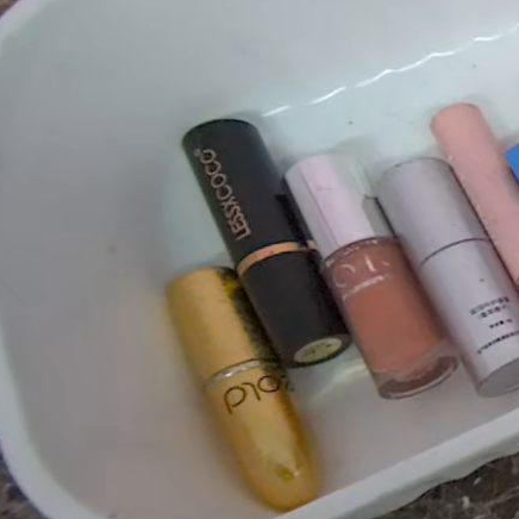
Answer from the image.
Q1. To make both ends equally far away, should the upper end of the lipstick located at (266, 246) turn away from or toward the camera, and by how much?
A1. Turn it 28 degrees toward the camera

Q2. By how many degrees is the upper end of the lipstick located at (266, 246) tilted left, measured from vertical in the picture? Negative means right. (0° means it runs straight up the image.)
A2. 23

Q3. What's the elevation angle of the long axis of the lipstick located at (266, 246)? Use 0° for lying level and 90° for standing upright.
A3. 2 degrees

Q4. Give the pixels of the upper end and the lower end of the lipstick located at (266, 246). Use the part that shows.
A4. (213, 119) and (315, 364)

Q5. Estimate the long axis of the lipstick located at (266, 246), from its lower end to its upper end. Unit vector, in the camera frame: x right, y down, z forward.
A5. x=-0.28, y=-0.84, z=0.46

